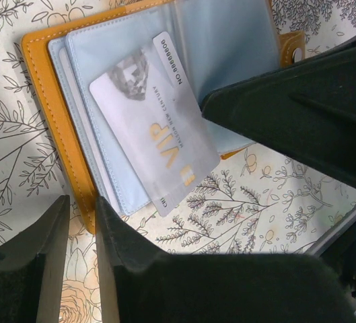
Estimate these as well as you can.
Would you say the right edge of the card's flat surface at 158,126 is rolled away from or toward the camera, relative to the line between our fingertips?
away from the camera

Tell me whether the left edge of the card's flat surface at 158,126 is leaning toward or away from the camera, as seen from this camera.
toward the camera

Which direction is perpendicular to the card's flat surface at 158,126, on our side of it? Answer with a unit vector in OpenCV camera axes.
(0.68, 0.15, -0.71)

